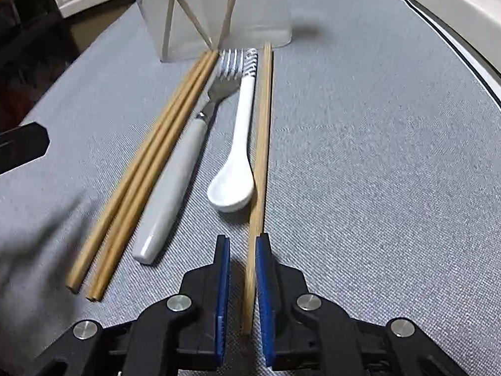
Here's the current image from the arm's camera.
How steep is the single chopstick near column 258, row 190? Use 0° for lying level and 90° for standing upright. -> 0°.
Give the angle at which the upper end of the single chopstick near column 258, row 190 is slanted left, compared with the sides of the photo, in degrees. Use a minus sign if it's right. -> -4
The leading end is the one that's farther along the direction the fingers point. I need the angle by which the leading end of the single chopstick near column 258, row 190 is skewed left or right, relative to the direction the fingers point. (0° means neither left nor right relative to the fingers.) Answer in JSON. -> {"direction": "right", "degrees": 7}
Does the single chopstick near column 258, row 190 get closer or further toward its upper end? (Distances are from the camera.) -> Further.
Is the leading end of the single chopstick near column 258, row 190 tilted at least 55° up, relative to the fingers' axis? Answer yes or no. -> No.
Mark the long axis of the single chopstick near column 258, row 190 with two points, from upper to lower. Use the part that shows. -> column 267, row 45 and column 245, row 335
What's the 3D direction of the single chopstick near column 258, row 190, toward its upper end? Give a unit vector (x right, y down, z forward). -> x=0.08, y=-0.78, z=0.62
